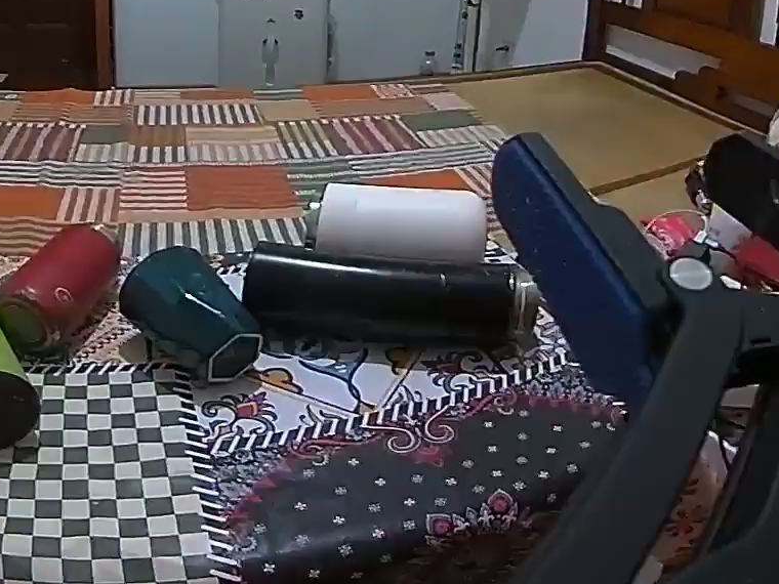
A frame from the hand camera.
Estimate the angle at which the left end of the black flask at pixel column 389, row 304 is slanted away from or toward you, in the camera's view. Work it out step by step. Ends: left column 241, row 287; right column 538, row 308
Axis, right to left (right, down, forward): x=-0.99, y=-0.10, z=0.03
Result: 2° away from me
